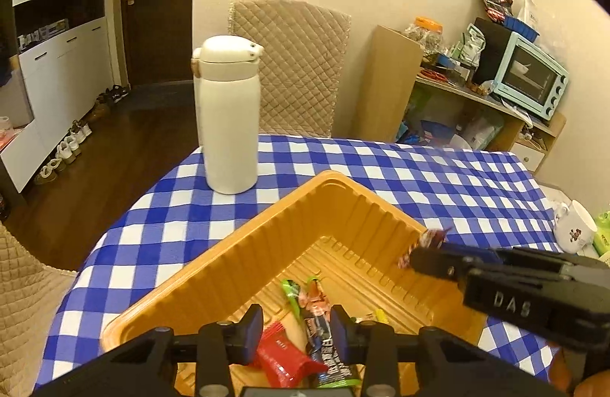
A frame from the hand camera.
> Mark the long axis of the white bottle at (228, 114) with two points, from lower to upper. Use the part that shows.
(234, 193) and (225, 35)
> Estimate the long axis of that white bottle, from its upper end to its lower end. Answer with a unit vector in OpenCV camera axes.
(-0.09, 0.74, 0.66)
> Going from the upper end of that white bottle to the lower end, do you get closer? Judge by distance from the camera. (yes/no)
no
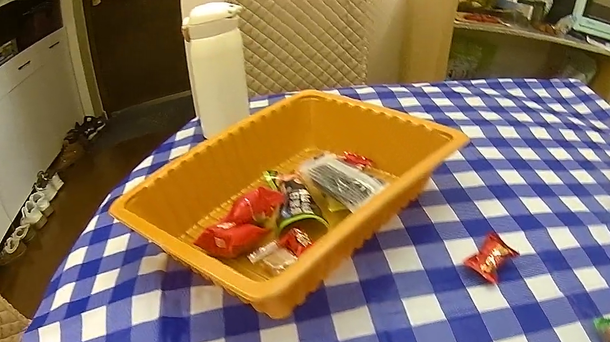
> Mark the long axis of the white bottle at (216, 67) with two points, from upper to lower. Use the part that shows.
(210, 2) and (226, 133)
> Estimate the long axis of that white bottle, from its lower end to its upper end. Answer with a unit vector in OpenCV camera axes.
(-0.09, -0.84, -0.53)
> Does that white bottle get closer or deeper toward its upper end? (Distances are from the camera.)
closer
